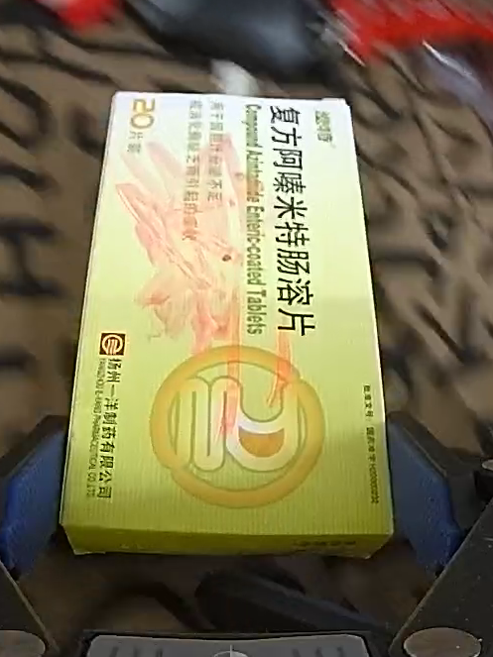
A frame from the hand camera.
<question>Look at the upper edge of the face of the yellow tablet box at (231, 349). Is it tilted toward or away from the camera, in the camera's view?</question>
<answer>away from the camera</answer>
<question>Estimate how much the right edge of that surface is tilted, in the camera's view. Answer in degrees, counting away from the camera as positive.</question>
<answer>5</answer>
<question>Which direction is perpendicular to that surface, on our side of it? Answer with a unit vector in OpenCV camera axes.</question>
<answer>(0.10, -0.44, -0.89)</answer>
